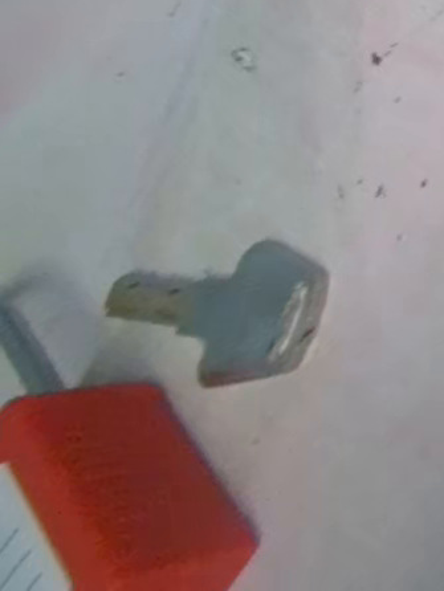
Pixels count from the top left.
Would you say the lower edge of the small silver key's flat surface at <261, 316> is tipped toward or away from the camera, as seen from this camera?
Toward the camera.
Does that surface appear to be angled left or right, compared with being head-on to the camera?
Left.
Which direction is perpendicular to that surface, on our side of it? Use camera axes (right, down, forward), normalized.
(-0.82, -0.11, -0.56)
